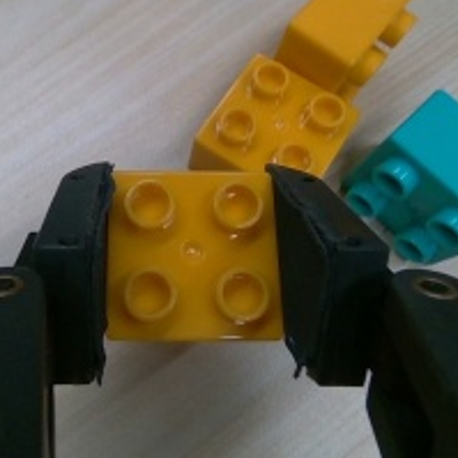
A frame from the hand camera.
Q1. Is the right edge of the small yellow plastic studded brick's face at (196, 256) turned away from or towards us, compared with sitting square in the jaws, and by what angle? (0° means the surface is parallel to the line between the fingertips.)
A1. 0°.

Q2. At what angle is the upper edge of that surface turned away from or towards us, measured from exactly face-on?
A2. Away from us by 6°.

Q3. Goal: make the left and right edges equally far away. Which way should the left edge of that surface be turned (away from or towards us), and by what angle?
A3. Turn it away from us by 5°.

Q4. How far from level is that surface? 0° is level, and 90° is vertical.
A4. 6°.

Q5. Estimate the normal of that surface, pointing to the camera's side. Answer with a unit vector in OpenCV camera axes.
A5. (0.15, -0.15, -0.98)

